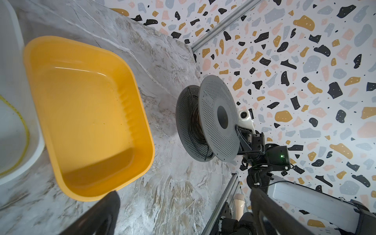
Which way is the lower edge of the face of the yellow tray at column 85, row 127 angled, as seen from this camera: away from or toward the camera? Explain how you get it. Normal (right, down, forward): (0.80, -0.27, -0.53)
Result: toward the camera
